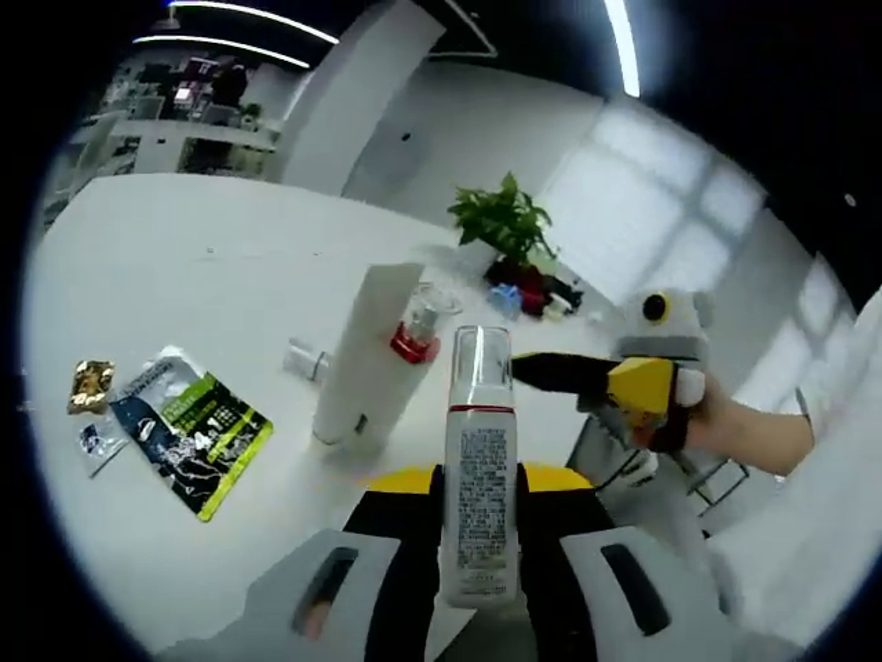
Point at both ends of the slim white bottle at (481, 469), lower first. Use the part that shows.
(481, 607) and (480, 327)
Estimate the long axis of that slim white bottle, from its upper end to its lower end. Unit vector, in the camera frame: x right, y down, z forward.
[-0.05, 0.86, -0.51]
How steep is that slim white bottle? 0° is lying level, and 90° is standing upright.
28 deg
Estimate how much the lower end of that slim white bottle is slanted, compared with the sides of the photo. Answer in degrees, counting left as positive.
0
